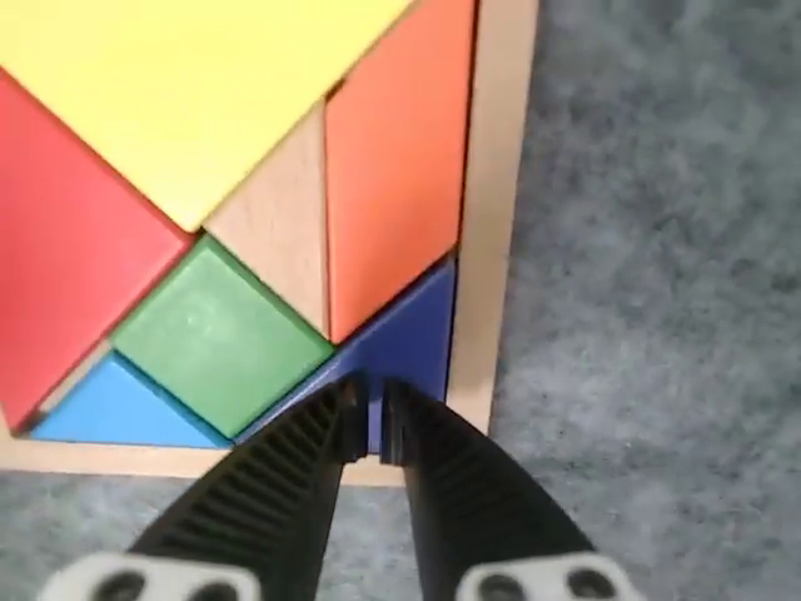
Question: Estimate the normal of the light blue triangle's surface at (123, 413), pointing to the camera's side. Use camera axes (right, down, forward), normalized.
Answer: x=-0.12, y=0.44, z=-0.89

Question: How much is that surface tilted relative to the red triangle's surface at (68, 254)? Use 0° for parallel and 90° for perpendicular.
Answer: 3 deg.

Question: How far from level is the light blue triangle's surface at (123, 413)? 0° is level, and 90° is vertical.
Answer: 4 deg.

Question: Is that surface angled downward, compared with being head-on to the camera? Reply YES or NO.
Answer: YES

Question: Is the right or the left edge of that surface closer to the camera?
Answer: The right edge.

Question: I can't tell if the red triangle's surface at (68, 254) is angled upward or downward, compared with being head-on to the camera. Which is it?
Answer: Downward.

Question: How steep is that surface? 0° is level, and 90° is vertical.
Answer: 3 deg.

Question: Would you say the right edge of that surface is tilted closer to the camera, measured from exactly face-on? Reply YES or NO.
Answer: YES

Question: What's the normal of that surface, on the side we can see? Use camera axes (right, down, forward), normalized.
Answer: x=-0.10, y=0.40, z=-0.91

